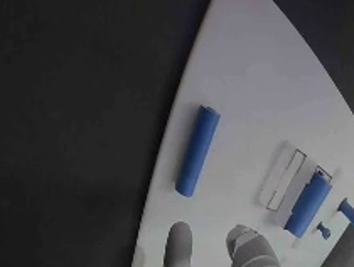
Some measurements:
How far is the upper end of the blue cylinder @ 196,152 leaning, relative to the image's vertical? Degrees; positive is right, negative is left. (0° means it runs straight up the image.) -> 18
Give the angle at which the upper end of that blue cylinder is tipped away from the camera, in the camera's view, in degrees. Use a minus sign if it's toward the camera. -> -13
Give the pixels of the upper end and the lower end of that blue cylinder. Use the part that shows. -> 211,108 and 183,195
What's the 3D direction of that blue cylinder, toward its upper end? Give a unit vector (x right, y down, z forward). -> x=0.33, y=-0.92, z=-0.20
